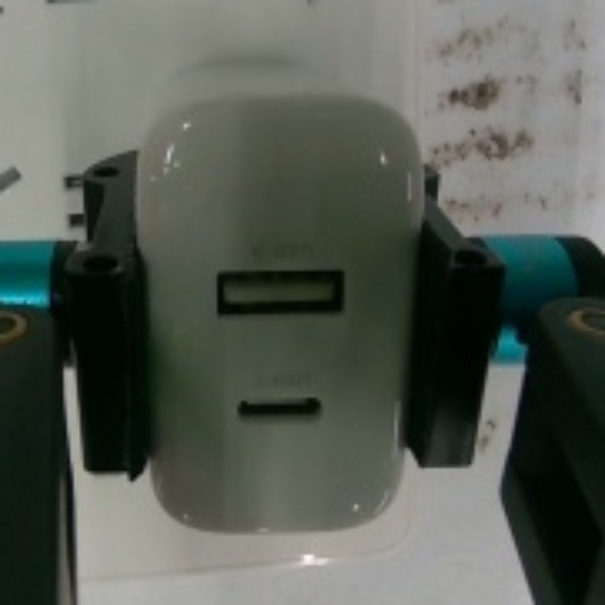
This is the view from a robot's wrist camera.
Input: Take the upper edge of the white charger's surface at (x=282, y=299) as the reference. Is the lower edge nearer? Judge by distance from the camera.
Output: No.
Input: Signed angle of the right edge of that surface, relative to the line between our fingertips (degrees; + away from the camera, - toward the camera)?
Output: 1
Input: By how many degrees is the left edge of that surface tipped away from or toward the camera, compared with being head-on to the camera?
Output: 9° toward.
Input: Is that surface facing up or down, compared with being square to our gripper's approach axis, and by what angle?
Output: 6° up.
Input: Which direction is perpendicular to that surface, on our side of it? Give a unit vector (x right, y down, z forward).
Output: [0.17, 0.33, -0.93]
